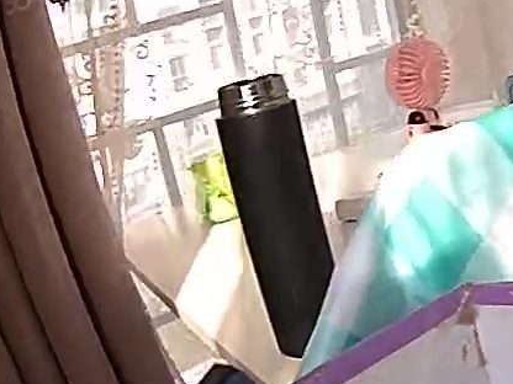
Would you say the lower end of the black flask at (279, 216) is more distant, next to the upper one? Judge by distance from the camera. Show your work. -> Ends: lower (310, 354); upper (256, 76)
Axis, upper to lower (right, down, forward): [0.19, 0.96, 0.21]
Result: Yes
